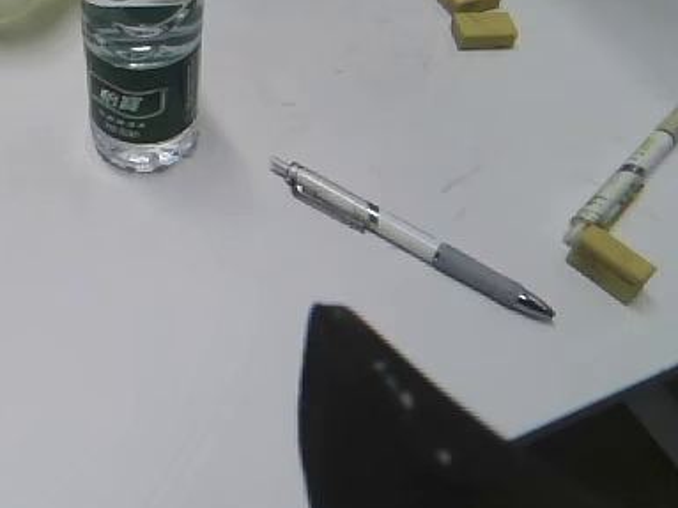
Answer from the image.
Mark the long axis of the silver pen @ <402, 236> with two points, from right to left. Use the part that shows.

<553, 316> and <268, 165>

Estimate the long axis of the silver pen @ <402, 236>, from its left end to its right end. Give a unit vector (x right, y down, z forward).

[0.85, 0.48, -0.21]

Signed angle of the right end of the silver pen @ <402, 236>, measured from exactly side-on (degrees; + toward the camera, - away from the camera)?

10

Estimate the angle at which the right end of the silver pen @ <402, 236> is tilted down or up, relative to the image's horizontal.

28 deg down.

